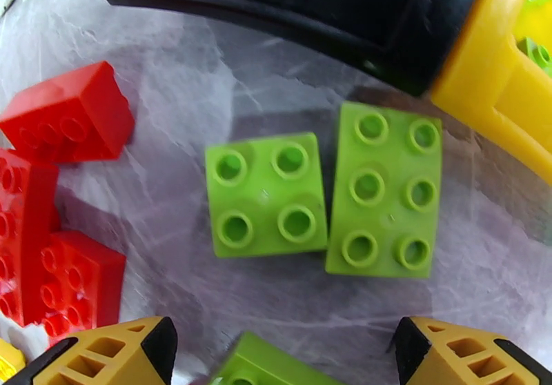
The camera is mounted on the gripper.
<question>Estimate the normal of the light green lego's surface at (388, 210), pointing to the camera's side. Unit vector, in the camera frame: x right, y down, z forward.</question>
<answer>(-0.10, -0.02, -1.00)</answer>
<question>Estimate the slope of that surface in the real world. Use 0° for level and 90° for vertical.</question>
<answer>1 deg</answer>
